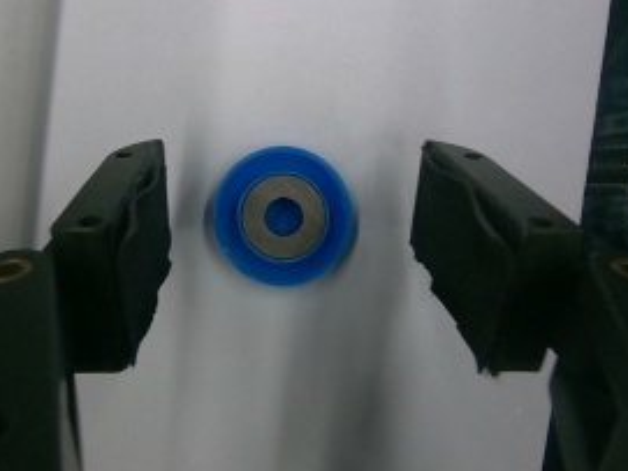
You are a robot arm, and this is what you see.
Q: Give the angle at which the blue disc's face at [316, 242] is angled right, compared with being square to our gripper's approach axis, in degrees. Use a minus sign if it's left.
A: 2
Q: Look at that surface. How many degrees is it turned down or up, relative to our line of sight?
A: Down by 7 degrees
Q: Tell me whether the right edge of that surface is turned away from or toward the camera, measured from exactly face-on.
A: Away
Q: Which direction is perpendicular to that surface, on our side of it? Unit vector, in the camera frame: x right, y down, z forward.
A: (0.14, 0.11, -0.98)
